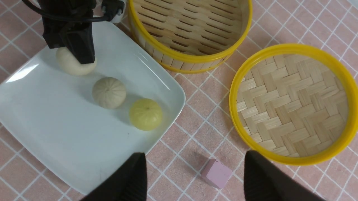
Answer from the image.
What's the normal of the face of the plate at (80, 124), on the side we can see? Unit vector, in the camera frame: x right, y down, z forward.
x=0.17, y=-0.23, z=-0.96

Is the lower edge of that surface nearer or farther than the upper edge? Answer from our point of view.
nearer

